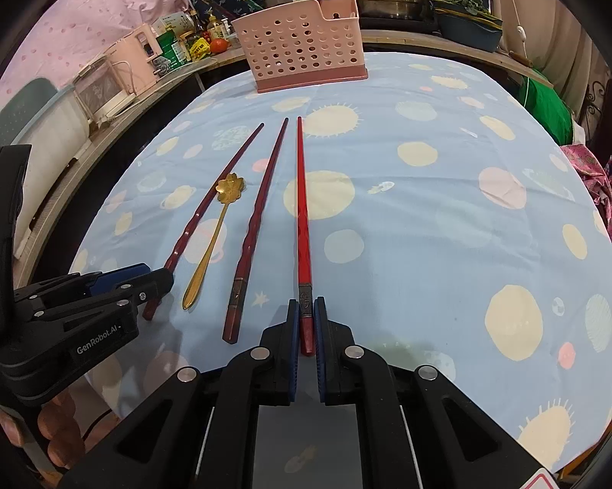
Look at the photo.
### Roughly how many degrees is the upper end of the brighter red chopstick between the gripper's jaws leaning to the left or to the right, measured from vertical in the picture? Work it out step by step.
Ends: upper x=299, y=117; lower x=307, y=355
Result: 2 degrees left.

